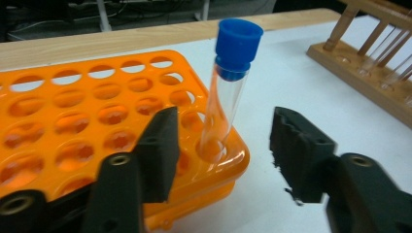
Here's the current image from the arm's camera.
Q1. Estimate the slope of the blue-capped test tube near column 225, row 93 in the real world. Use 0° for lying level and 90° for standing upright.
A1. 89°

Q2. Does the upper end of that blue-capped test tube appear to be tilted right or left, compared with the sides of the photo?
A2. right

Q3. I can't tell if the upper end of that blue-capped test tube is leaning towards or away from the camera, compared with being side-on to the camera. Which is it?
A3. towards

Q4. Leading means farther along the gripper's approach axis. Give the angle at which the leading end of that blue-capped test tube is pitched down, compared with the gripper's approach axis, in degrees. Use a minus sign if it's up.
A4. 61

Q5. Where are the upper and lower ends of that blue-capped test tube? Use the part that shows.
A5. column 242, row 19 and column 208, row 162

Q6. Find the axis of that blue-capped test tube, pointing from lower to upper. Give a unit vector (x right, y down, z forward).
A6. x=0.12, y=-0.69, z=-0.72

